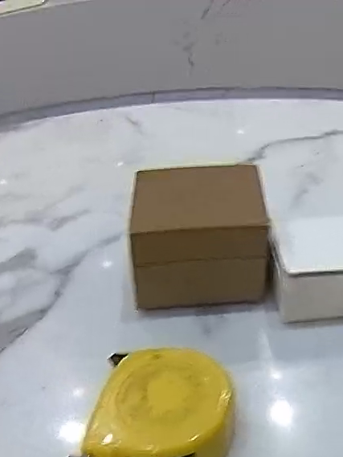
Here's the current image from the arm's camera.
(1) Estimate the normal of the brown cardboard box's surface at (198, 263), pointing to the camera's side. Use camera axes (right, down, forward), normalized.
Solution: x=-0.01, y=0.48, z=-0.88
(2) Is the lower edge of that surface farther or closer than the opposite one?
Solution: farther
